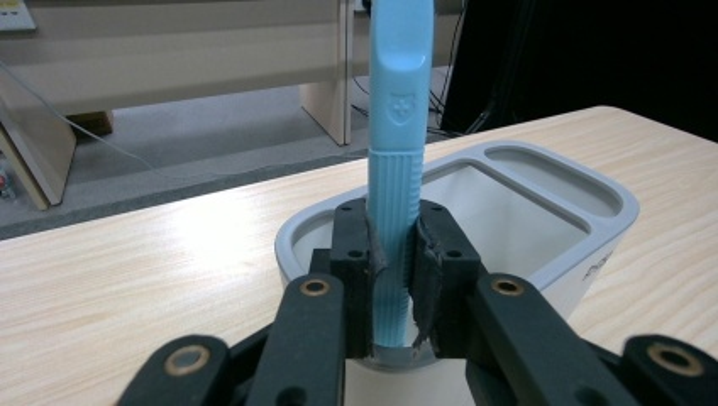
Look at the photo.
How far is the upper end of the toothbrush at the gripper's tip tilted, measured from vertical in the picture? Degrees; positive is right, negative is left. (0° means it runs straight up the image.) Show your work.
Ends: upper (401, 0); lower (390, 346)
Result: 2
